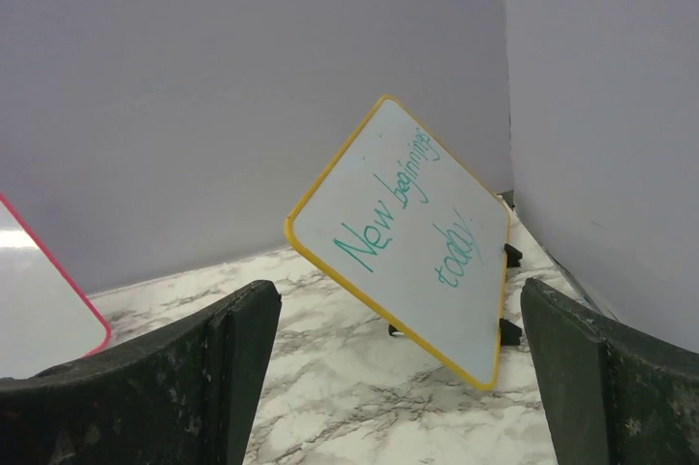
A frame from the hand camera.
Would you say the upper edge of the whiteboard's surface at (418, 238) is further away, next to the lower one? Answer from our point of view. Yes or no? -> Yes
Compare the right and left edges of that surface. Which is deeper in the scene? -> Right
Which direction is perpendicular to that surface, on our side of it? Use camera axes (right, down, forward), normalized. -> [0.56, -0.49, -0.66]
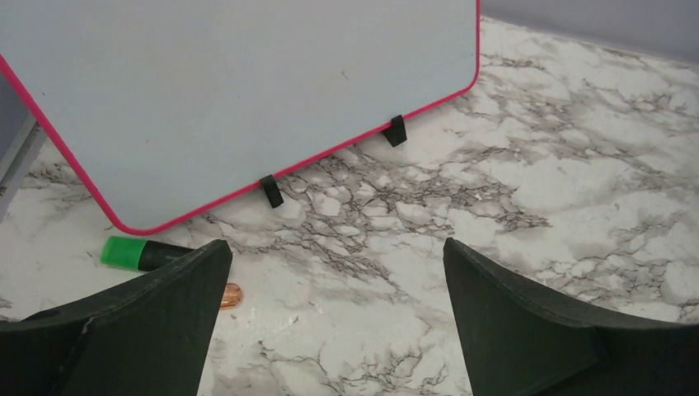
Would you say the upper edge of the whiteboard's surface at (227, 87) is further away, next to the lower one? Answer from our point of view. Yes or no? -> No
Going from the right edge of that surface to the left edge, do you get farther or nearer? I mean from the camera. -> Nearer
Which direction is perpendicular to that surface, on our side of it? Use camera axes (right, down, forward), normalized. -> [0.51, 0.39, -0.77]
